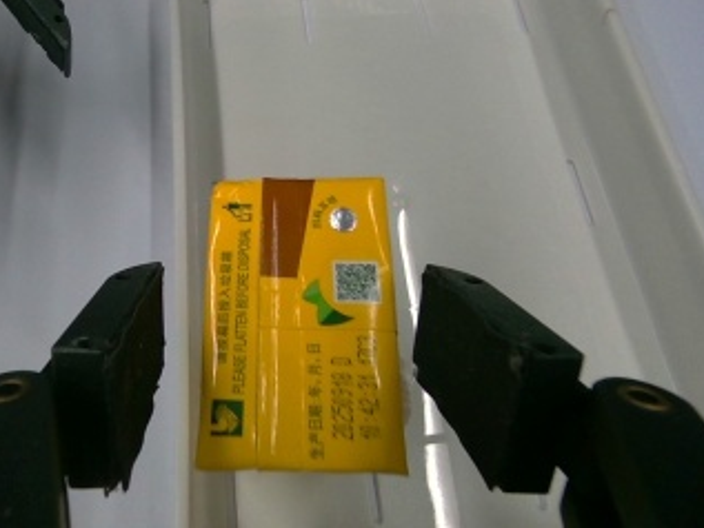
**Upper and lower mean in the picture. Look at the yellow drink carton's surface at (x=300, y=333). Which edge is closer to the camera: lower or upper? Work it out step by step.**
Normal (right, down, forward): [0.18, -0.38, -0.91]
Result: Lower

